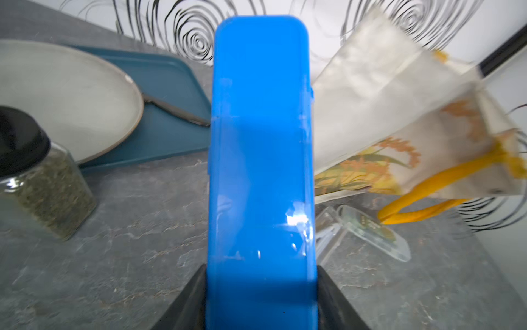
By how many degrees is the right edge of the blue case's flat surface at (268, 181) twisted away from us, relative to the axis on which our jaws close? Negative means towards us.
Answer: -1
